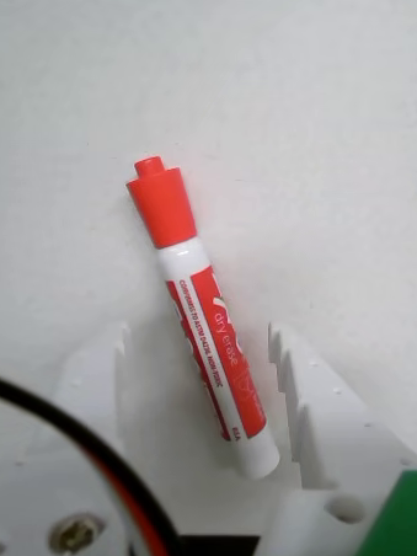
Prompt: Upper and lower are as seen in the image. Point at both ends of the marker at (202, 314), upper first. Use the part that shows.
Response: (145, 159) and (262, 476)

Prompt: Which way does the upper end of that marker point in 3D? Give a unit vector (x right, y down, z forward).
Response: x=-0.33, y=-0.93, z=-0.17

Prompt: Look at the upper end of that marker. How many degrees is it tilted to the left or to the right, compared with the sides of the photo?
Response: 20 deg left.

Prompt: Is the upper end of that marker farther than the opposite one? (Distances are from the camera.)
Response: No.

